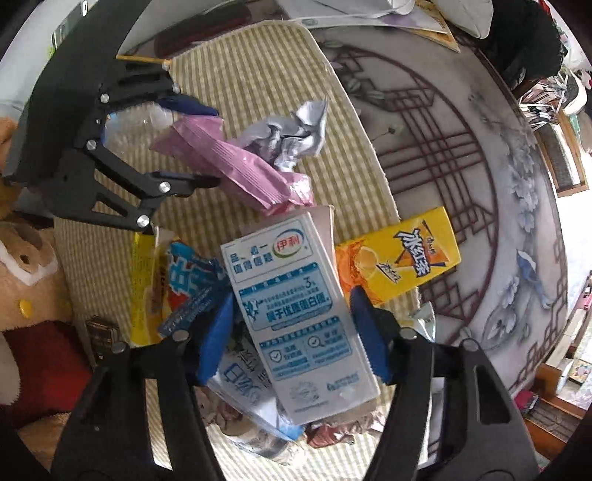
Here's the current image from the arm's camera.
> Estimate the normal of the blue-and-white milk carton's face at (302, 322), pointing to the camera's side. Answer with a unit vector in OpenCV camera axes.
x=-0.04, y=-0.13, z=-0.99
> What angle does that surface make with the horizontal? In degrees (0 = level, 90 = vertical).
5 degrees
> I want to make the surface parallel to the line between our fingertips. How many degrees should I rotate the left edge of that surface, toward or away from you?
turn it 3 degrees toward me
